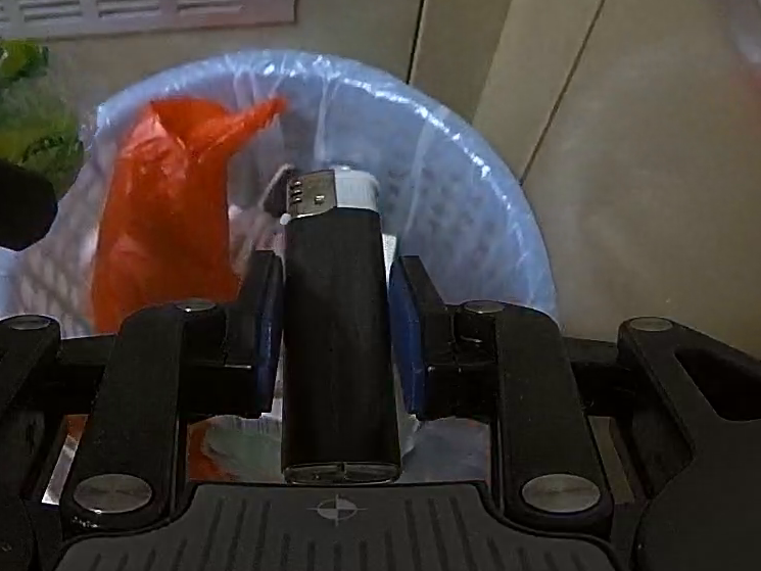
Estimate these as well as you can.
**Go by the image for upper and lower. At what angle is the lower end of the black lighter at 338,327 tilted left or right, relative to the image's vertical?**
right by 2°

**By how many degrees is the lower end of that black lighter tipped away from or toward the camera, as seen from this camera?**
toward the camera by 37°

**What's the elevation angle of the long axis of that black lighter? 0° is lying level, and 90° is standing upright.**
17°

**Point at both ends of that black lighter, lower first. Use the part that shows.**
343,484 and 332,168

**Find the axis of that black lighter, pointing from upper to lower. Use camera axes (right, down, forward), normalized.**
[0.07, 0.78, -0.62]

